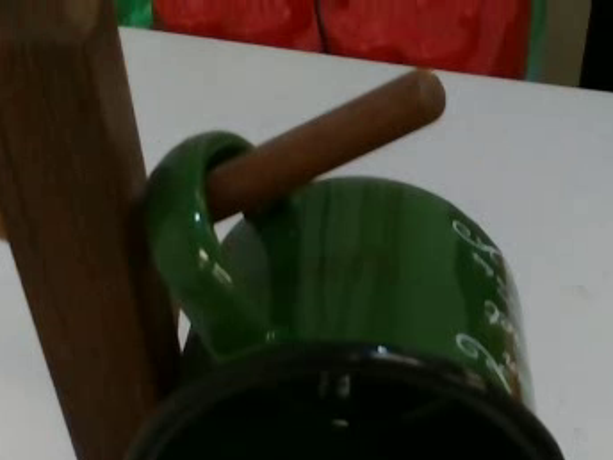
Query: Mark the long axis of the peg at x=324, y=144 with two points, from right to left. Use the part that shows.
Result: x=443, y=86 and x=205, y=202
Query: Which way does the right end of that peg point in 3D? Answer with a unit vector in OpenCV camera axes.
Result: (0.85, -0.40, -0.34)
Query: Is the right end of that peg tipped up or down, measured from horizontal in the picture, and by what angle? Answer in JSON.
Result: {"direction": "up", "degrees": 26}
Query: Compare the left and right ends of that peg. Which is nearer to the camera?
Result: right
